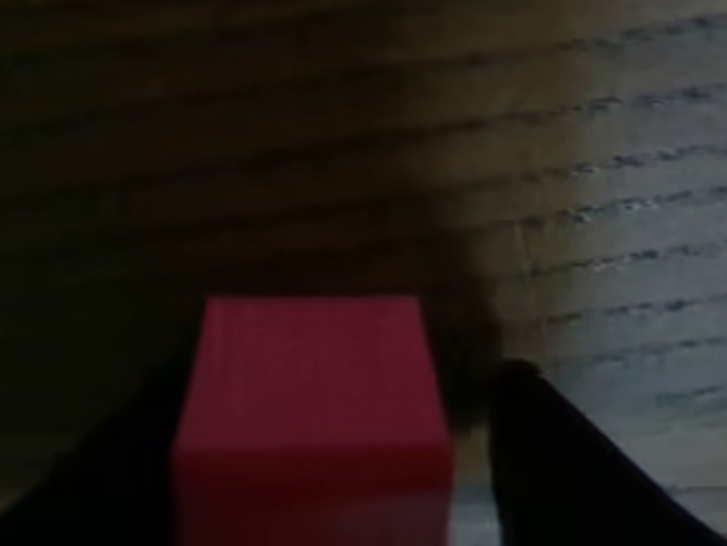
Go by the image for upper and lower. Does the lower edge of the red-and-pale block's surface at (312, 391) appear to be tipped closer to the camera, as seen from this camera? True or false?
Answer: True.
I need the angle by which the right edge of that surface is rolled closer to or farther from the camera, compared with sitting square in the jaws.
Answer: Farther by 3 degrees.
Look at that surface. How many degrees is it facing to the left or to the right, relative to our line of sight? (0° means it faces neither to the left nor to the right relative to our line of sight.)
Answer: Right by 2 degrees.
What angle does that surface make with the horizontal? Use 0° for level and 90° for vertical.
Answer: 84 degrees.
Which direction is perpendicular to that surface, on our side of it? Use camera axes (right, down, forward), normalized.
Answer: x=0.06, y=-0.84, z=-0.54
